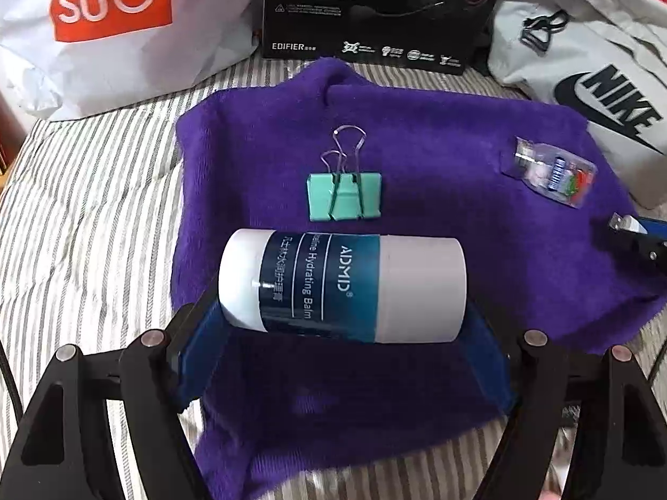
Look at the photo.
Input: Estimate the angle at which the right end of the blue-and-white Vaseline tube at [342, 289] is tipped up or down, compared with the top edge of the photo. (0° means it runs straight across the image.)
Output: Down by 3 deg.
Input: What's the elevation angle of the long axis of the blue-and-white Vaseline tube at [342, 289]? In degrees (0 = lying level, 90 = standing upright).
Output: 9 deg.
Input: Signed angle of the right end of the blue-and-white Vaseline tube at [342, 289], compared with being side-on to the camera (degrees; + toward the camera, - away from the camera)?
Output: 2
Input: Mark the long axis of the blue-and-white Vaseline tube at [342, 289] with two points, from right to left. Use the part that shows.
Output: [466, 291] and [218, 277]
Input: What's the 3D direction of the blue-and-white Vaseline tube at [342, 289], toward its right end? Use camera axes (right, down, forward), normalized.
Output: (1.00, 0.06, -0.07)
